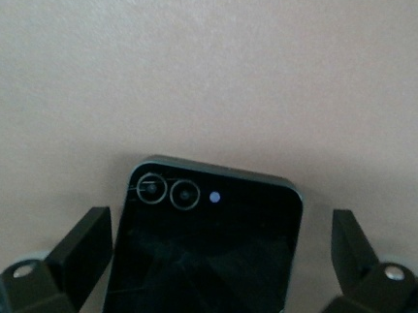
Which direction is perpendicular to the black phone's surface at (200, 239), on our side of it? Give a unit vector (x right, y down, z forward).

(-0.05, 0.13, -0.99)

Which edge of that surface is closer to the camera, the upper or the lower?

upper

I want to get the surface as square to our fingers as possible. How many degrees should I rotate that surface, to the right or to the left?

turn it left by 3°

